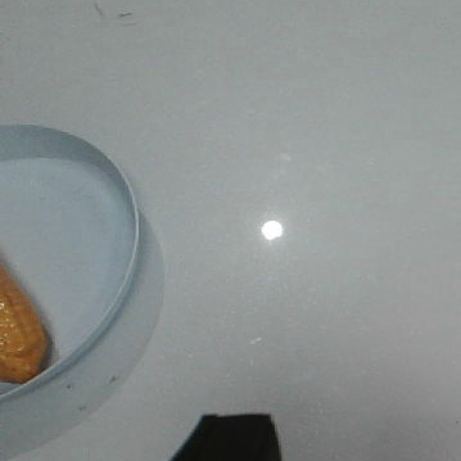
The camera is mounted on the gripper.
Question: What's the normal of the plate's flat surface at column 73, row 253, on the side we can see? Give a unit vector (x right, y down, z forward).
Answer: [-0.25, -0.50, -0.83]

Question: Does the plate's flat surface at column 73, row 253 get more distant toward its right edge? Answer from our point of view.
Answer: no

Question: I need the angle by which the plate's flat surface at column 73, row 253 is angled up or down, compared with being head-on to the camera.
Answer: up by 31°

